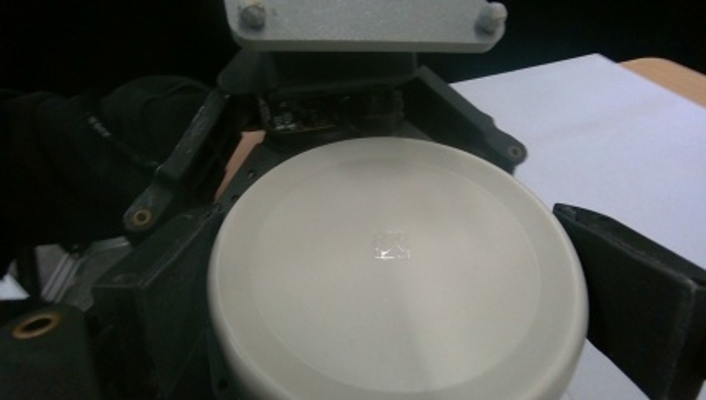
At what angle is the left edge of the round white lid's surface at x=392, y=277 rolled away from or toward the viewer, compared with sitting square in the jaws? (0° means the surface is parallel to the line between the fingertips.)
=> 1° away
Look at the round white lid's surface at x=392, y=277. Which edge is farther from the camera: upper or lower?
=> upper
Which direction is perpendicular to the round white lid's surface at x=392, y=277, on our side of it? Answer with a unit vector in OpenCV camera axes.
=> (0.00, -0.65, -0.76)
